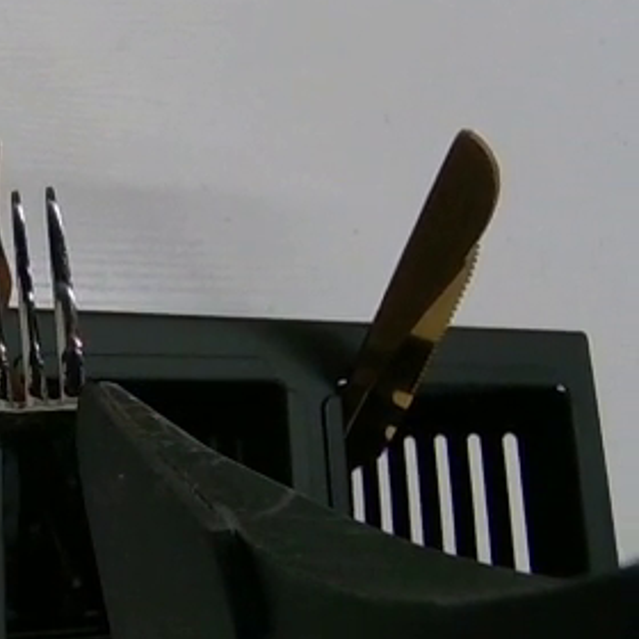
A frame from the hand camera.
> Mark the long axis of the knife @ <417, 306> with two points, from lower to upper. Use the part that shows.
<349, 467> and <490, 135>
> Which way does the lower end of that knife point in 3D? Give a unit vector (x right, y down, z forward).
x=-0.20, y=0.67, z=0.71
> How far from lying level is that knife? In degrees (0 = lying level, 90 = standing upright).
50°.
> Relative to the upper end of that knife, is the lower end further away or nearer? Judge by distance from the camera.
Further away.
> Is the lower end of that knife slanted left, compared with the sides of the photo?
Yes.
